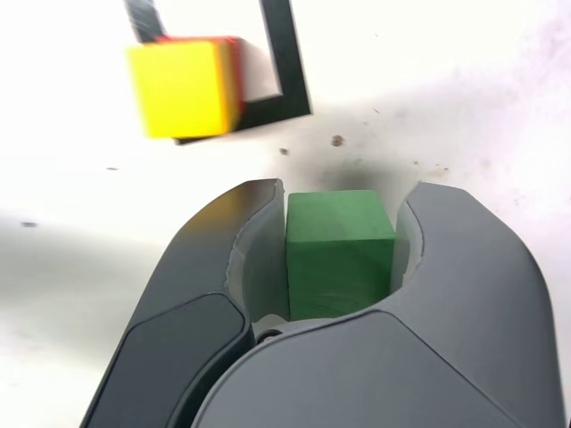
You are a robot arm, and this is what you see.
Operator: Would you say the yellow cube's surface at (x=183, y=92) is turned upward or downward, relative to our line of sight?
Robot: Downward
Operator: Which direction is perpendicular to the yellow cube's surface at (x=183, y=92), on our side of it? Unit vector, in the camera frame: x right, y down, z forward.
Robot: [0.02, 0.46, -0.89]
